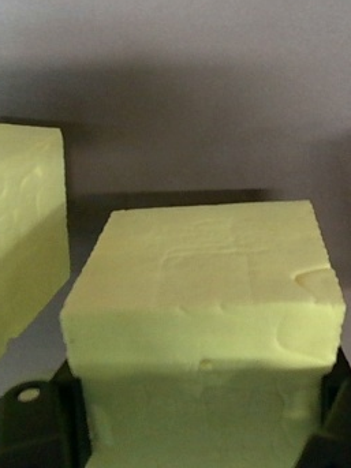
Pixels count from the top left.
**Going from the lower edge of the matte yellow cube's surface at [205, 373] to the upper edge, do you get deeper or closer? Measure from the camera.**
Closer

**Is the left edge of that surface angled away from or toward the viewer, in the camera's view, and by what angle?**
Away by 3°

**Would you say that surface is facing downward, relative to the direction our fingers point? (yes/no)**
Yes

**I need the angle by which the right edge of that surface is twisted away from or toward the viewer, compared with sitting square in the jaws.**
Away by 1°

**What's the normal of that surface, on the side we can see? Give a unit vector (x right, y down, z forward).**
x=-0.10, y=0.43, z=-0.90

